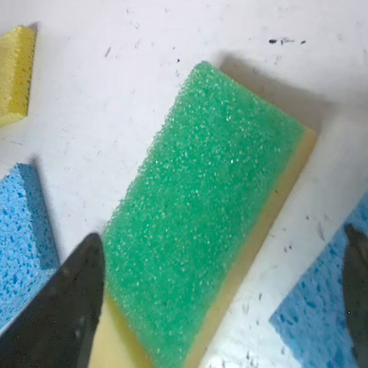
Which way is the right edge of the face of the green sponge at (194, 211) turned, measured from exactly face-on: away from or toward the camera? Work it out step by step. Normal (right, down, forward): [-0.54, -0.06, -0.84]
Result: toward
